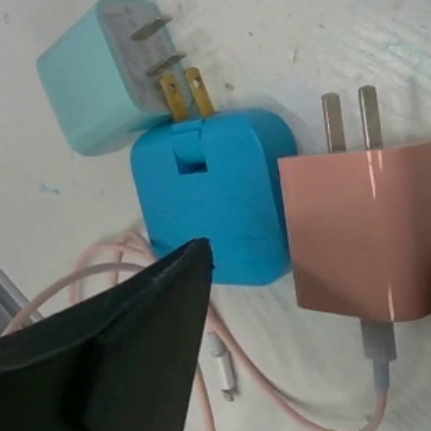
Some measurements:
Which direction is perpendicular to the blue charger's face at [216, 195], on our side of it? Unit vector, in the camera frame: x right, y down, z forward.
x=-0.68, y=0.28, z=-0.68
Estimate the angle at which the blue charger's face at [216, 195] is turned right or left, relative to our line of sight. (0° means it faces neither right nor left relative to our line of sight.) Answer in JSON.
{"direction": "left", "degrees": 45}
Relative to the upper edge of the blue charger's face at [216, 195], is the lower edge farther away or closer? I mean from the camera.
farther away
